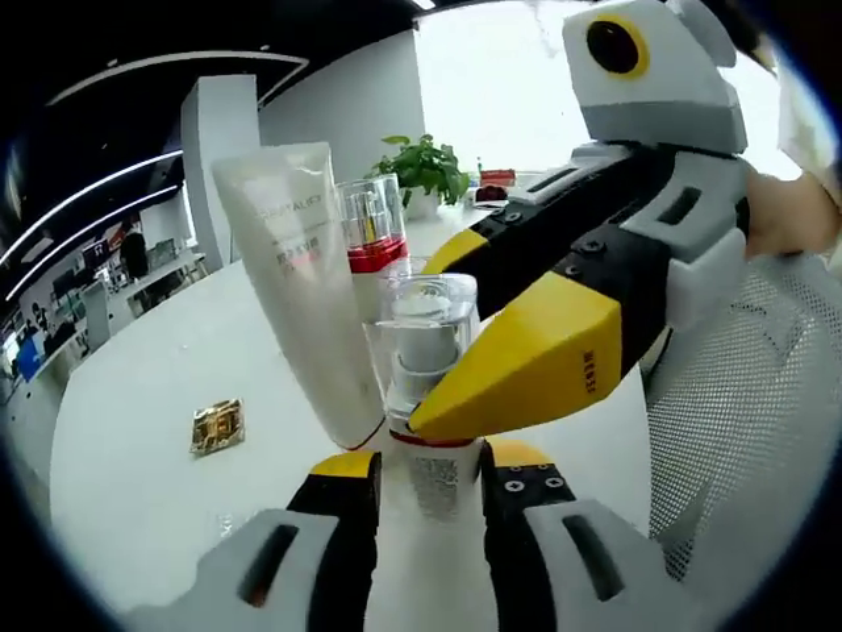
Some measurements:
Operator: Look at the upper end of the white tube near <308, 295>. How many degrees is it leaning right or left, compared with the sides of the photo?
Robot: 18 deg left.
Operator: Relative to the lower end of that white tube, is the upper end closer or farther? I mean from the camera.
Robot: Closer.
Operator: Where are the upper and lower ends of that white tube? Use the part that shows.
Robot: <272, 141> and <368, 443>
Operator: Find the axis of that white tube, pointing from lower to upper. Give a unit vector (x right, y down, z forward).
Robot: (-0.16, -0.88, -0.44)
